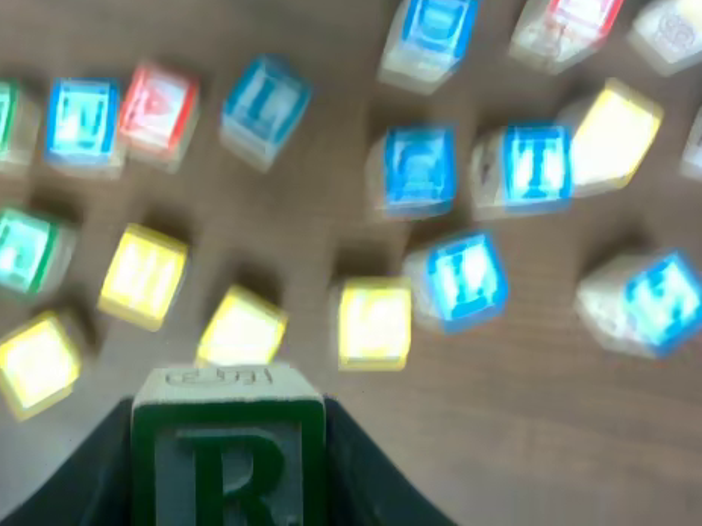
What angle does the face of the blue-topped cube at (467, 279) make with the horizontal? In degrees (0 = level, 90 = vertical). 4°
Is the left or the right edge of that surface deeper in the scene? the right edge
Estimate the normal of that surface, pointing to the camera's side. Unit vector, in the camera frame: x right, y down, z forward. x=0.19, y=-0.04, z=-0.98
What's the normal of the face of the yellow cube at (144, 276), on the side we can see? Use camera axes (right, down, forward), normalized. x=0.24, y=-0.01, z=-0.97
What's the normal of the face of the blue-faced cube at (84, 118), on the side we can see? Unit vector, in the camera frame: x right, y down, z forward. x=0.23, y=0.02, z=-0.97
